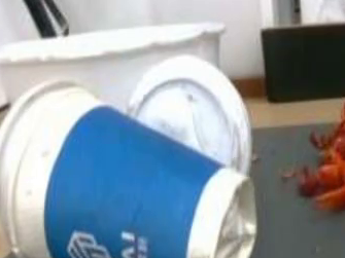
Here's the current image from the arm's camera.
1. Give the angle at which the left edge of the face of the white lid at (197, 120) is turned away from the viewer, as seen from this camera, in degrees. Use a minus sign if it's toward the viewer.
6
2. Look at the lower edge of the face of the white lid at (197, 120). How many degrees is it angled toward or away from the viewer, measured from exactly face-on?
Toward by 4°
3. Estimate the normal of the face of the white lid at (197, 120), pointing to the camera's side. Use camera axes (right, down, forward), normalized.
[-0.14, -0.05, -0.99]
